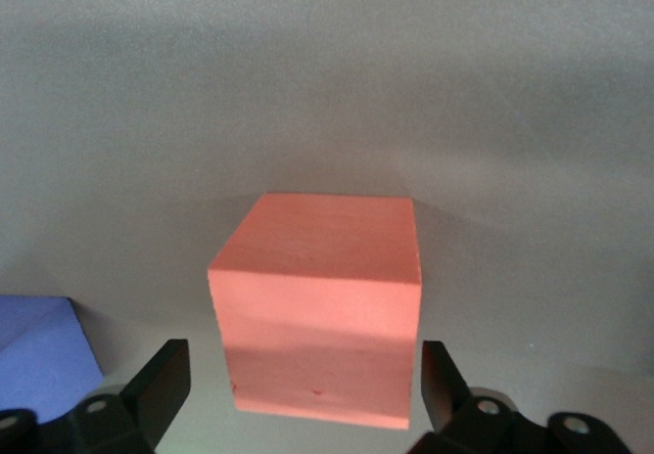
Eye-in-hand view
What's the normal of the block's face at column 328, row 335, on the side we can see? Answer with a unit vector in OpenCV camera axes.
x=-0.15, y=0.44, z=-0.89
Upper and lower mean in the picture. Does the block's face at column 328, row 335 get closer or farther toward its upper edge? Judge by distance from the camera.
Closer.
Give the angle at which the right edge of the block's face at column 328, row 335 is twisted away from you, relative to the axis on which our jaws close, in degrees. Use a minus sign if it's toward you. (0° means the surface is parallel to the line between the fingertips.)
-9
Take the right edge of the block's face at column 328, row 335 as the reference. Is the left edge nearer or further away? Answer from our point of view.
Further away.
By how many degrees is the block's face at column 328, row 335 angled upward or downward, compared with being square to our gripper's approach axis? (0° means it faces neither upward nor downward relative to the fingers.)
Downward by 19°.
